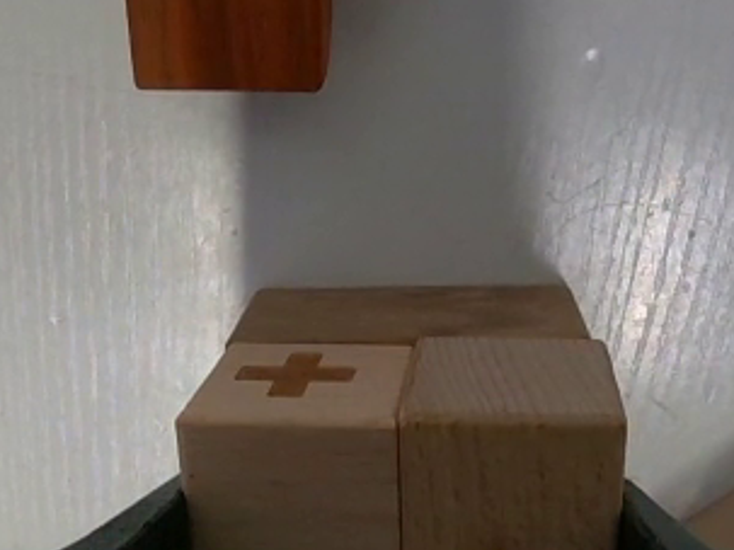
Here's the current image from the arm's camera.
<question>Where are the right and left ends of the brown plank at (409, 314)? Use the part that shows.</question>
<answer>(587, 310) and (230, 318)</answer>
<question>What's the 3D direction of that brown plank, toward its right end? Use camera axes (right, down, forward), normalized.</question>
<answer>[1.00, -0.03, -0.03]</answer>
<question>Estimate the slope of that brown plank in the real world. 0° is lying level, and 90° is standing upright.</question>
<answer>2 degrees.</answer>
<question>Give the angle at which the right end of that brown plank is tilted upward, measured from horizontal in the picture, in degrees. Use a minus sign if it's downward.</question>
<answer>1</answer>
